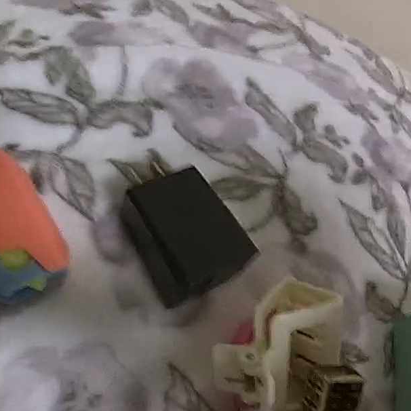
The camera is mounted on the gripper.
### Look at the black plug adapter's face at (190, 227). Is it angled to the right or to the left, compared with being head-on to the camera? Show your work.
Normal (right, down, forward): [0.27, -0.57, -0.78]
Result: right

